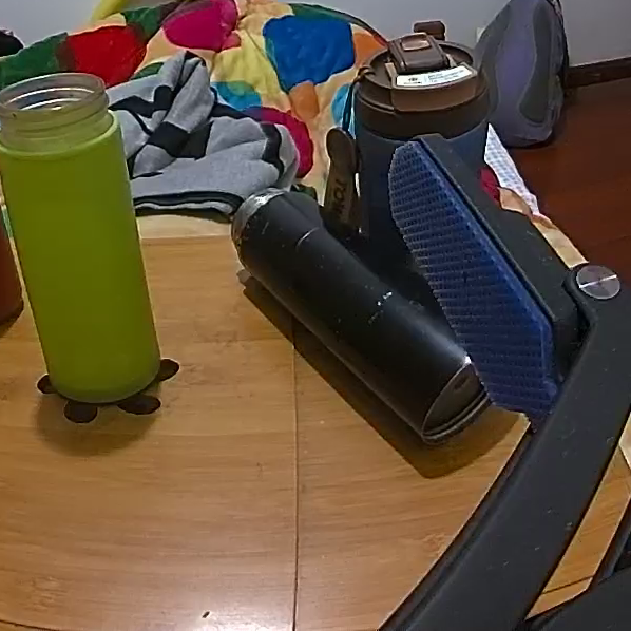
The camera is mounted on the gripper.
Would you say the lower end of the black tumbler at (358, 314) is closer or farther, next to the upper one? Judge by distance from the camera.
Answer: closer
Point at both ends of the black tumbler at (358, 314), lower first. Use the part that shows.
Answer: (469, 423) and (247, 200)
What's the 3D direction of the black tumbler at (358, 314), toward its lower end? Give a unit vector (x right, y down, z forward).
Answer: x=0.51, y=0.58, z=-0.64
